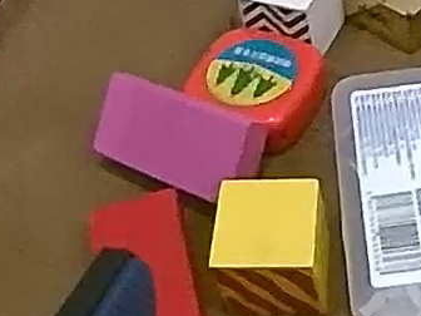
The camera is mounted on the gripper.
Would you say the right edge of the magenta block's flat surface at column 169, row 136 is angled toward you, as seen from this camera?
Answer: Yes
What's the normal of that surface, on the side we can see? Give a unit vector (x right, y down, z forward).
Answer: (-0.49, -0.03, -0.87)
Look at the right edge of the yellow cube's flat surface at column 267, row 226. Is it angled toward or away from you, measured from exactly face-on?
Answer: Toward
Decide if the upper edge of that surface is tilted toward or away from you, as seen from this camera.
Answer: Away
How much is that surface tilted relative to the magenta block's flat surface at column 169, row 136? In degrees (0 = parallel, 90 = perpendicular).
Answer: 33 degrees
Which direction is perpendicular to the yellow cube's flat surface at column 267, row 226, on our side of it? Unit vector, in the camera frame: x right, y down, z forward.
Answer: (-0.23, -0.53, -0.82)
